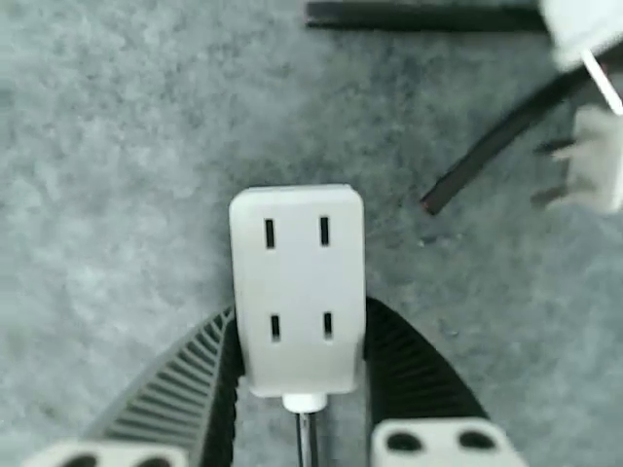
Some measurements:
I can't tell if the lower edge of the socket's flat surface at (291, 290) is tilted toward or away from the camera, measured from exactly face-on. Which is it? away from the camera
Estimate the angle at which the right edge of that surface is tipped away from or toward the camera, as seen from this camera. toward the camera by 3 deg
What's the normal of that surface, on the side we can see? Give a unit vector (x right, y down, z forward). [0.00, 0.28, -0.96]
